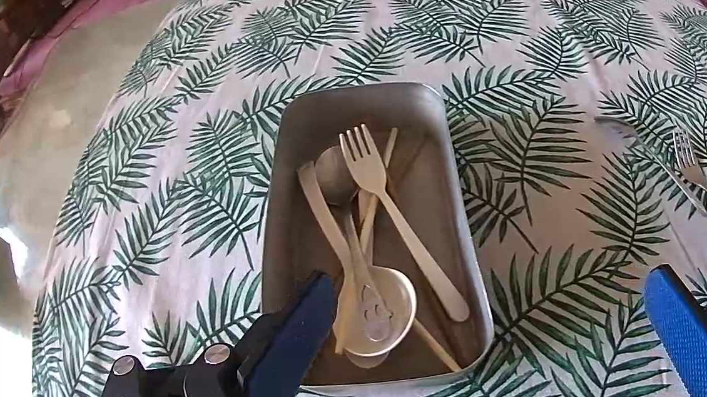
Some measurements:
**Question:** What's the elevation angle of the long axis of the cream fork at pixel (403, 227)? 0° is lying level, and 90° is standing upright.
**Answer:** 8°.

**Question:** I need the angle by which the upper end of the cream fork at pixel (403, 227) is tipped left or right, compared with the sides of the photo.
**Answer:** 32° left.

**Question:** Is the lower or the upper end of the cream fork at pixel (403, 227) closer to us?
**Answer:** Lower.

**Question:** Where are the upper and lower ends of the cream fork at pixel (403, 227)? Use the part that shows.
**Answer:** (347, 130) and (465, 320)

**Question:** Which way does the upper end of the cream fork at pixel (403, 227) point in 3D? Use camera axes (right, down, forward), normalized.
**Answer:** (-0.44, -0.79, 0.43)

